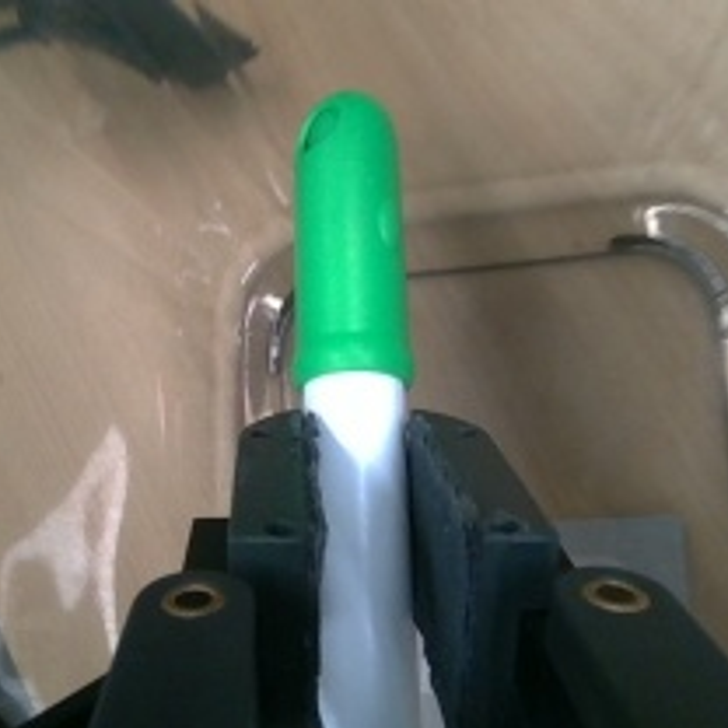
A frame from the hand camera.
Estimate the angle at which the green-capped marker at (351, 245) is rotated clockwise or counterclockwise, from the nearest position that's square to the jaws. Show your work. Ends: upper (352, 92); lower (351, 386)
Axis, lower to upper (right, down, forward): [0.00, -0.95, 0.31]
Fingers: [-0.09, -0.24, 0.97]
Result: 1 deg clockwise
